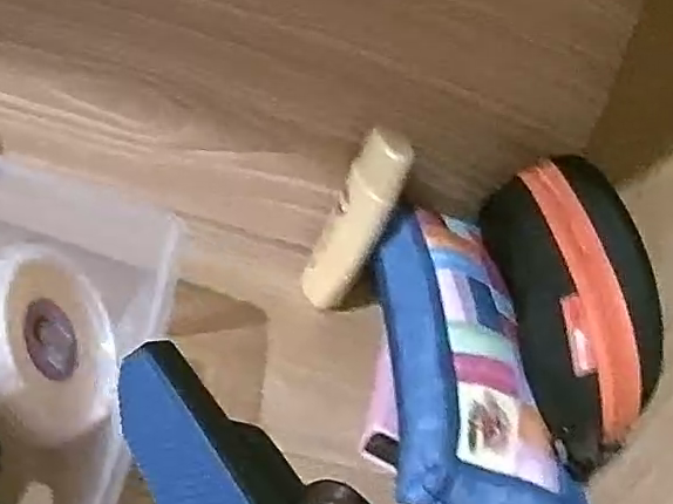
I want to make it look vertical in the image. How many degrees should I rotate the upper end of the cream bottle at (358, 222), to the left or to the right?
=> Turn it 26 deg left
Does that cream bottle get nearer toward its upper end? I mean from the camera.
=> Yep
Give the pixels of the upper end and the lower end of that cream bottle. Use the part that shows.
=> (397, 134) and (314, 307)
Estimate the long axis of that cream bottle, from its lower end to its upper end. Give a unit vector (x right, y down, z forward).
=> (0.40, -0.76, -0.51)
